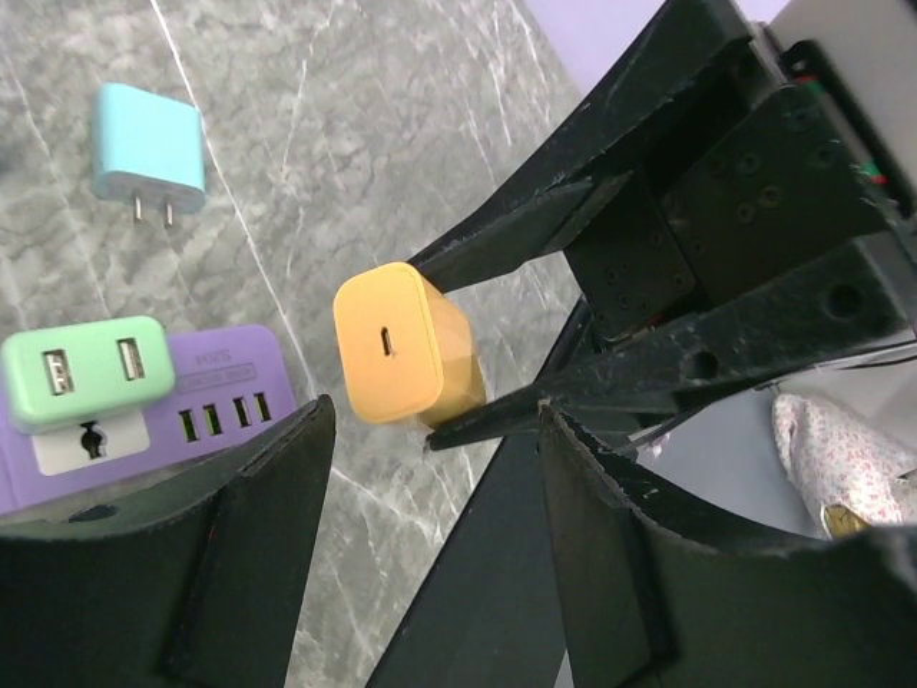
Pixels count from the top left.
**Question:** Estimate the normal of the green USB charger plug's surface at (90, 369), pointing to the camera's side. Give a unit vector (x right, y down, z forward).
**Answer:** x=0.64, y=-0.18, z=-0.75

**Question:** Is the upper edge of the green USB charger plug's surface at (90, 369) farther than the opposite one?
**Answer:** Yes.

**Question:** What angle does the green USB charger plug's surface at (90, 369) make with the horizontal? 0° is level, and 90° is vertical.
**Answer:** 7 deg.

